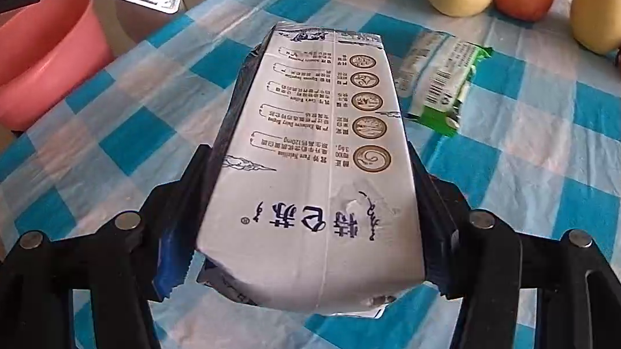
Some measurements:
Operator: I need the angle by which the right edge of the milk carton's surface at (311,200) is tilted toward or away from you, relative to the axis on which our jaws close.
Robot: away from me by 1°
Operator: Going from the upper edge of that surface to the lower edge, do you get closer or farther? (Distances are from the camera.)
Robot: closer
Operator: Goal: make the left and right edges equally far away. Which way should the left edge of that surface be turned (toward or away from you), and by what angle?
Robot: turn it away from me by 2°
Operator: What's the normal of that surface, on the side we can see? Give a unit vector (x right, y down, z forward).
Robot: (0.04, -0.49, -0.87)
